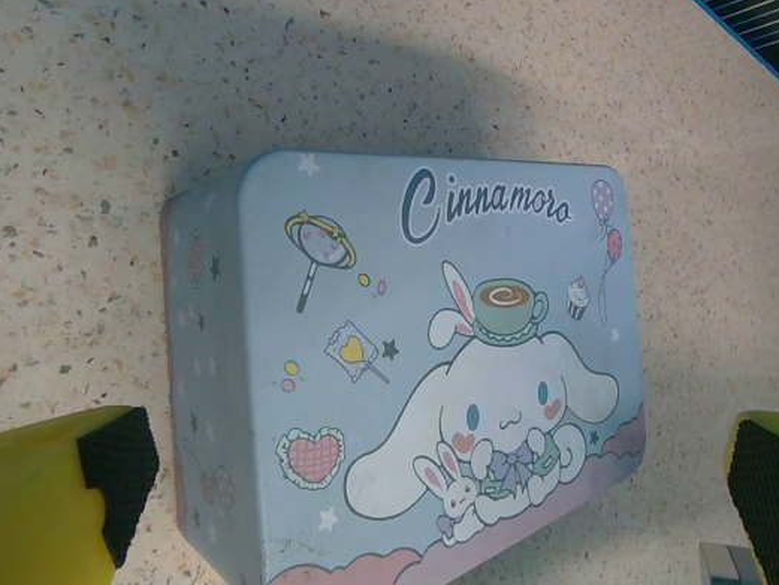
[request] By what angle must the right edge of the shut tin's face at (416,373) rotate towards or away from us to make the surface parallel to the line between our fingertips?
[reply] turn it 41° towards us
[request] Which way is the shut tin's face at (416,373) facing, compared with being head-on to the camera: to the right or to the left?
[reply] to the right
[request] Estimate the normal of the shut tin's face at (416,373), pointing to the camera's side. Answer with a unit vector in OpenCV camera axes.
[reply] [0.59, 0.01, -0.81]
